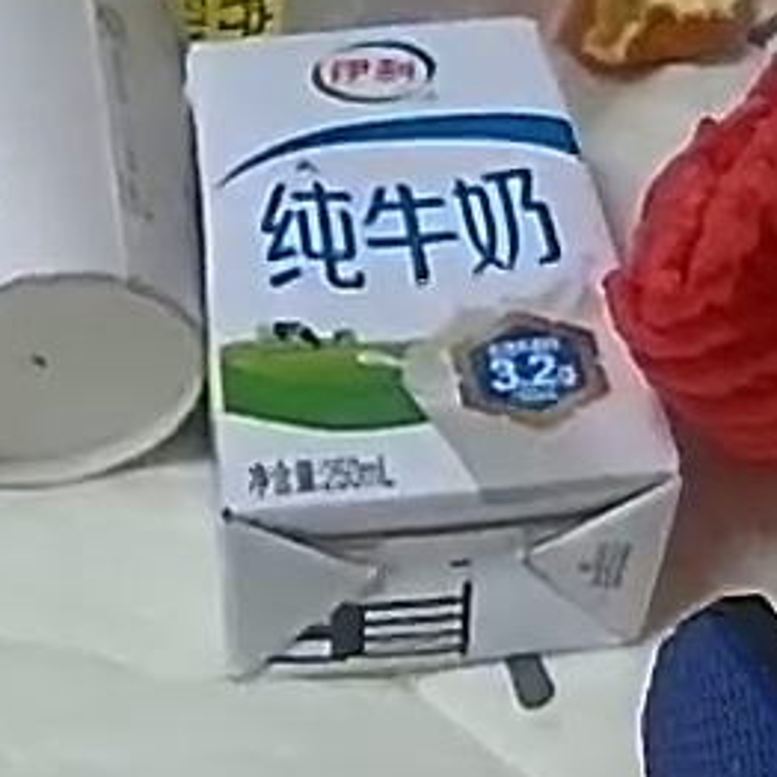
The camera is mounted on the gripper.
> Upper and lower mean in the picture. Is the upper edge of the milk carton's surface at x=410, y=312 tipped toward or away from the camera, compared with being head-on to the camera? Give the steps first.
Normal (right, down, forward): x=0.03, y=-0.68, z=-0.73
Result: away
